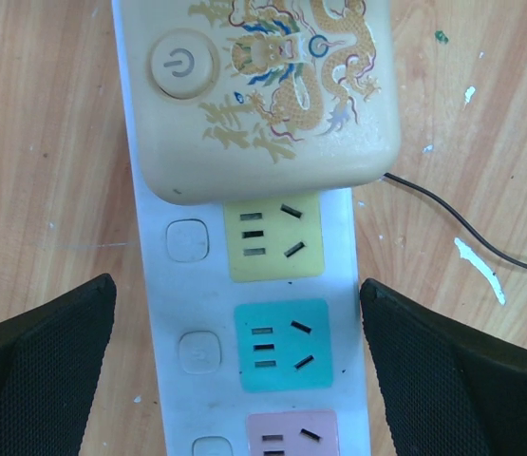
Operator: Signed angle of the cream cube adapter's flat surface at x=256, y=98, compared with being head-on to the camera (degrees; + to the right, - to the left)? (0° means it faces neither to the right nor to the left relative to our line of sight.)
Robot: -1
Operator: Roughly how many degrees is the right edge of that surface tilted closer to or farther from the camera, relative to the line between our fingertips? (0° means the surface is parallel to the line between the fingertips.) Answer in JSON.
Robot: {"direction": "closer", "degrees": 3}
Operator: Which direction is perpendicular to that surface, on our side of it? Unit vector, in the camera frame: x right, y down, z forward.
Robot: x=0.00, y=0.09, z=-1.00
